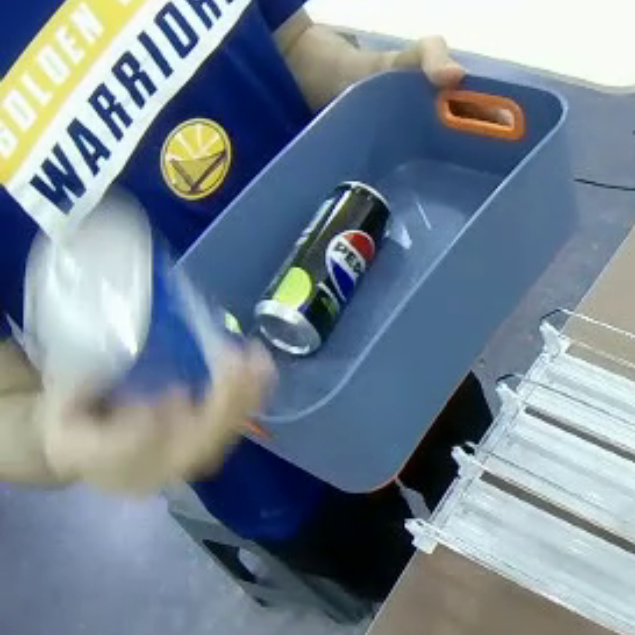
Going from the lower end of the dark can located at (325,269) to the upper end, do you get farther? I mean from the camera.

Yep

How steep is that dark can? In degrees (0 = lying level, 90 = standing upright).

2°

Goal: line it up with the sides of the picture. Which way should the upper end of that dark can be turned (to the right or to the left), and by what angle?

Turn it left by 31°

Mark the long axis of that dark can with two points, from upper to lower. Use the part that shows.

(374,190) and (278,349)

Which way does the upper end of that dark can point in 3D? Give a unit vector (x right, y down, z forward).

x=0.48, y=-0.81, z=0.34

